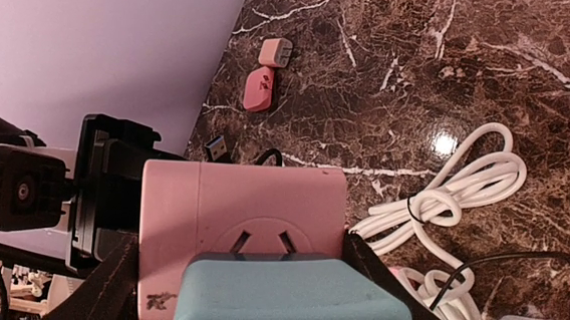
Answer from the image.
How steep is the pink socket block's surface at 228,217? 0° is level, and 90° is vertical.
64°.
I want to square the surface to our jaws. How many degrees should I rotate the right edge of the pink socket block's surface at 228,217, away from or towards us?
Turn it towards us by 9°.
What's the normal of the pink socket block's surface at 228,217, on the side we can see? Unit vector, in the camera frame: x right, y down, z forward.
(0.26, -0.10, -0.96)
